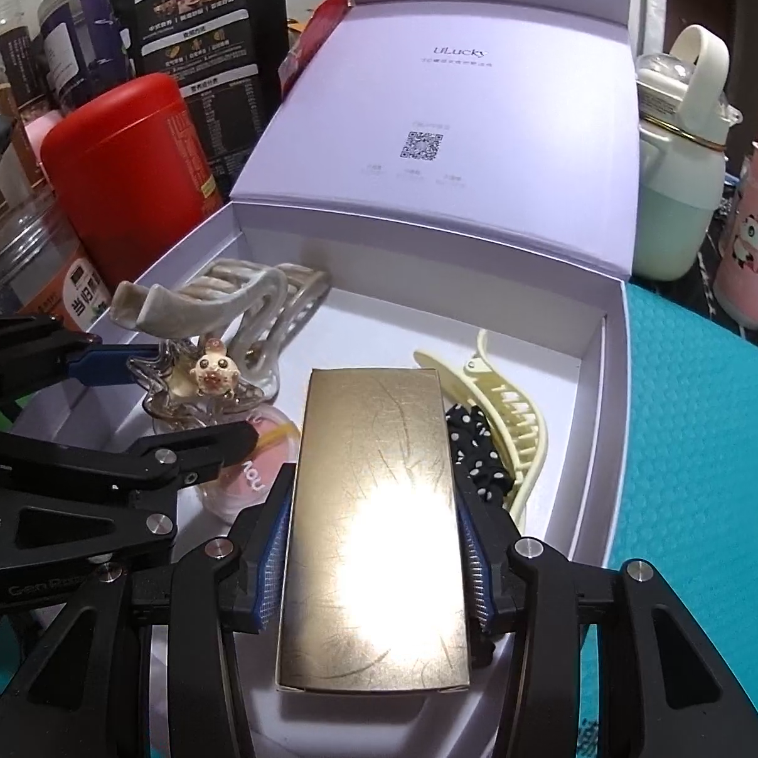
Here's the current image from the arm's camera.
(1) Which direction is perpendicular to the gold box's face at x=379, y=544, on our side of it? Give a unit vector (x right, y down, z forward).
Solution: (-0.03, -0.65, -0.76)
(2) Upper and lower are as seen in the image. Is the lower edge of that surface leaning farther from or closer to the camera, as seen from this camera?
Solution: Closer to the camera
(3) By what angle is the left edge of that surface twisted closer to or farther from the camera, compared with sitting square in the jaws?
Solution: 2 degrees farther from the camera
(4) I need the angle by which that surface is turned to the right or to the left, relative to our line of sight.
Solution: 1 degree to the left
